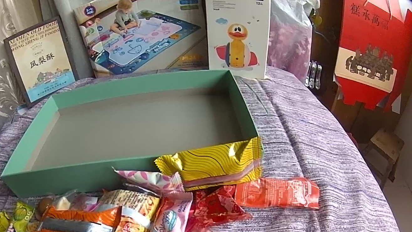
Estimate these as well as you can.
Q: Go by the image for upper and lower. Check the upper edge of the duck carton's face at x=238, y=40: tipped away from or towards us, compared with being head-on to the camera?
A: towards
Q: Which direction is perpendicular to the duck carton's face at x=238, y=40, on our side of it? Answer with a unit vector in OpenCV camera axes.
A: (-0.13, 0.55, -0.83)
